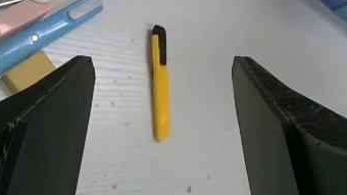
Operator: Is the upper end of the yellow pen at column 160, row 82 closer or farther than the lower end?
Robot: Farther
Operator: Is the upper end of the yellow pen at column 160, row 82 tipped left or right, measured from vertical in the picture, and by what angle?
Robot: 3 deg left
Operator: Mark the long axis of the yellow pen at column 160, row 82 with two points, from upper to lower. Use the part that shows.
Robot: column 157, row 25 and column 162, row 140
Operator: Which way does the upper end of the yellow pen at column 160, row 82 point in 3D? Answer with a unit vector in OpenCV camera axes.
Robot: (-0.06, -0.99, 0.15)
